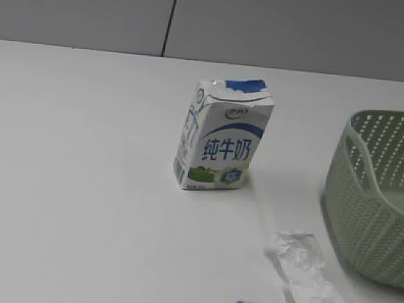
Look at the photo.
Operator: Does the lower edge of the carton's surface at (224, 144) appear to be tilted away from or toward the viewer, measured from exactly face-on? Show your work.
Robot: Normal (right, down, forward): (0.26, 0.63, -0.73)
Result: Away from the viewer
